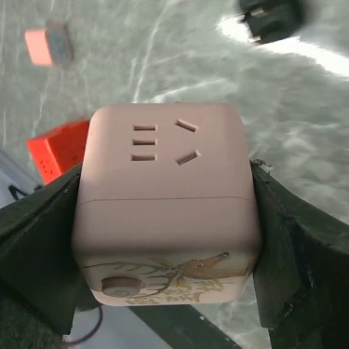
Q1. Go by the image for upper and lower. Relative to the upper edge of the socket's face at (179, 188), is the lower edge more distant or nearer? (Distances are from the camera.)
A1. Nearer.

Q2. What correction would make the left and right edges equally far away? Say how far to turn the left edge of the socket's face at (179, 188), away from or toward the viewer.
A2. Turn it 1° away from the viewer.

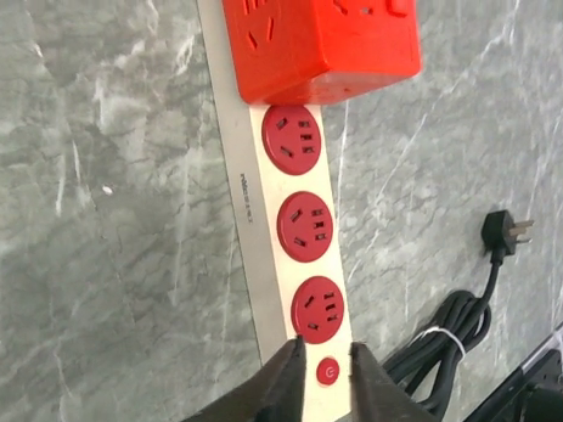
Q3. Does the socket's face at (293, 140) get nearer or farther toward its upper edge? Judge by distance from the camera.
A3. Farther.

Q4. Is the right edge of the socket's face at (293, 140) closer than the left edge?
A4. No.

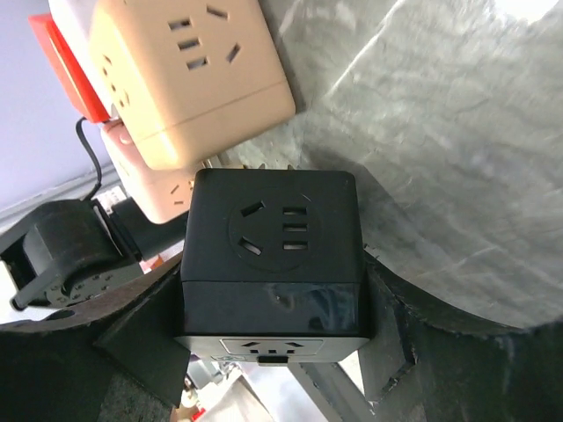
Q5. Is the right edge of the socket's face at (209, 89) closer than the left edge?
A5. No.

